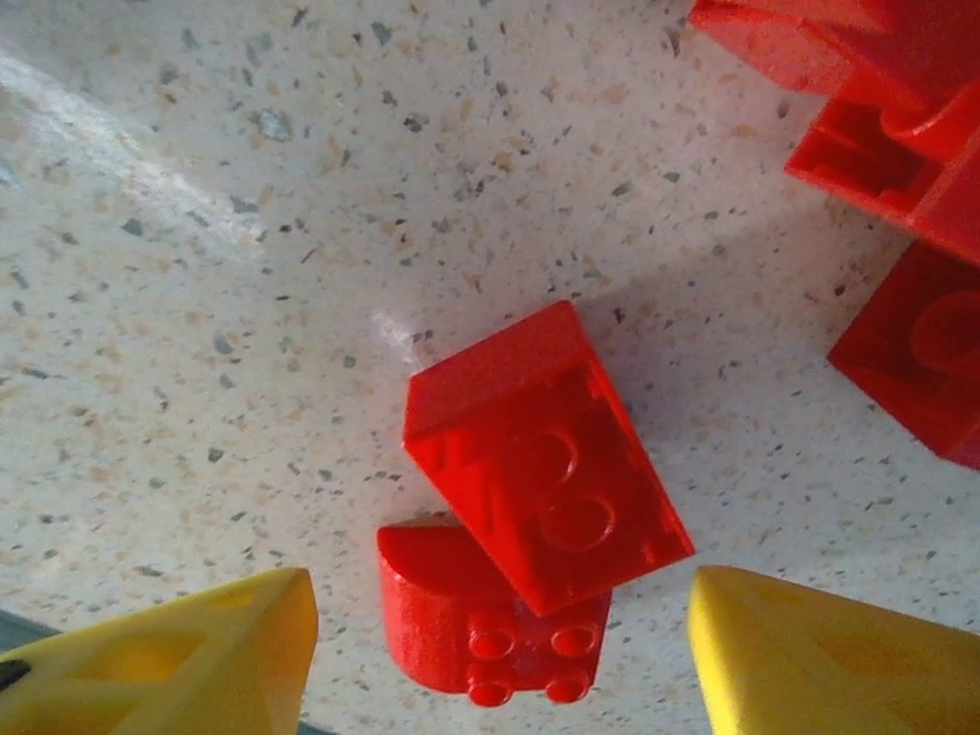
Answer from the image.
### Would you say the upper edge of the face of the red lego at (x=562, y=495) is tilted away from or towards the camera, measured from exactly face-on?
Towards.

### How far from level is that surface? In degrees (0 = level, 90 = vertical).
3 degrees.

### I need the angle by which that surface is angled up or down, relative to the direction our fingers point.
1 degree down.

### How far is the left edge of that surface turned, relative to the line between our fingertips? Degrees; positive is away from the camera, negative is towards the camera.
-5

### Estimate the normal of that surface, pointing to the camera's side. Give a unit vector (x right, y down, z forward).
x=0.08, y=0.44, z=-0.89

